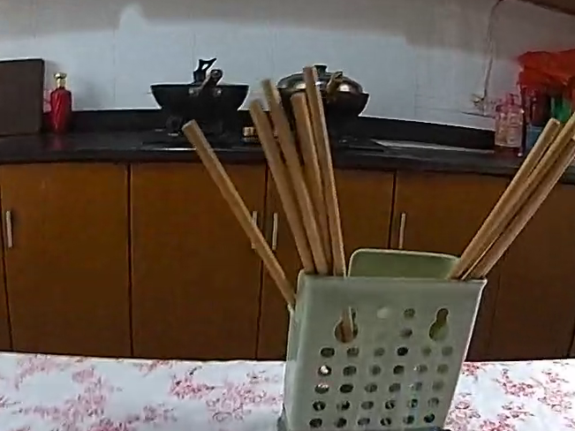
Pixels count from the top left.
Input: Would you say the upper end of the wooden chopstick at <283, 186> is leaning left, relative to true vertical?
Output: Yes
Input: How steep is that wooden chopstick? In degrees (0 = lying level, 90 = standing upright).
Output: 61°
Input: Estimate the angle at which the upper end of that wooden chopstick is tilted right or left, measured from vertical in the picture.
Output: 18° left
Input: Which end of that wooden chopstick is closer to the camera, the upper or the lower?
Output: Upper
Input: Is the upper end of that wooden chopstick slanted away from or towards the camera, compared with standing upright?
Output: Towards
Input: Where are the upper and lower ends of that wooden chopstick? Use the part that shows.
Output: <254, 101> and <311, 271>
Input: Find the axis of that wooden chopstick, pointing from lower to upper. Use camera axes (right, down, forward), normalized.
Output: (-0.27, -0.82, -0.51)
